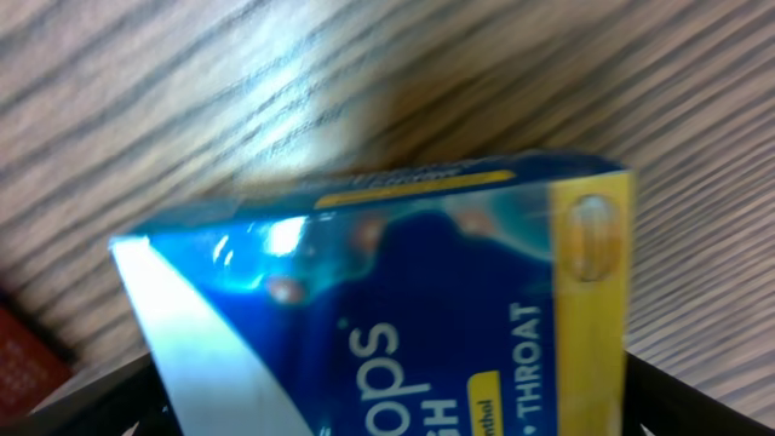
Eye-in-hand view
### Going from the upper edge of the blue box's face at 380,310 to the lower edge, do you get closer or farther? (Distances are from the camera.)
Farther

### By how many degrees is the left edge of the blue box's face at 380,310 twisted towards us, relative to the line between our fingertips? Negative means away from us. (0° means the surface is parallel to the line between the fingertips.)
-1

